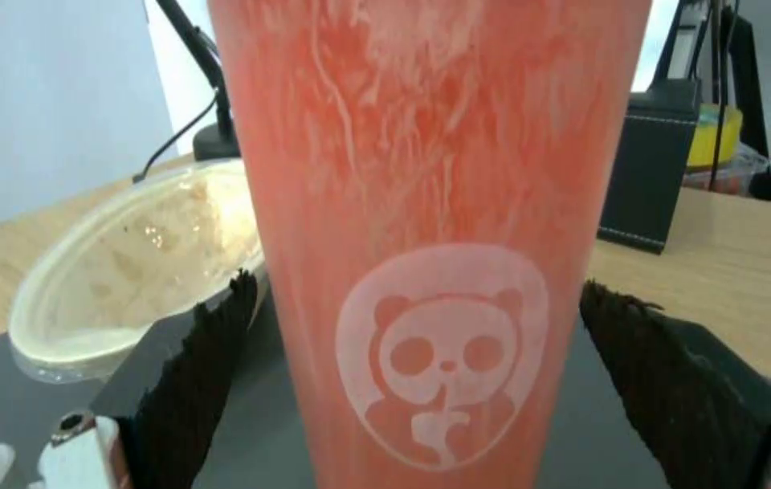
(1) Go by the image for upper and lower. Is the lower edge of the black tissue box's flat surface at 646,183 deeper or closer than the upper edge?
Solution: Deeper.
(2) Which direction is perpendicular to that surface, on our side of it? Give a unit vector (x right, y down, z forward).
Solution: (-0.44, 0.40, -0.81)
